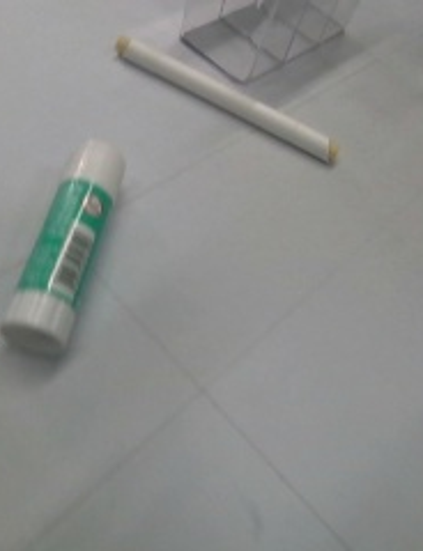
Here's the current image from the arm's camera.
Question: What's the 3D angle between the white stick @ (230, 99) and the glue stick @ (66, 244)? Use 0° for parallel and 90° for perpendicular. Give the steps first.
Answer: Ends: left (117, 42); right (338, 155)
Axis, right to left (right, down, forward): (-0.87, -0.48, 0.08)
Other ends: upper (105, 142); lower (27, 348)
Other axis, lower to upper: (0.14, -0.83, 0.54)
Result: 71°

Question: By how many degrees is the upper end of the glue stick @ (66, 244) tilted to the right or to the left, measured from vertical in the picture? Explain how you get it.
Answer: Ends: upper (105, 142); lower (27, 348)
Result: 21° to the right

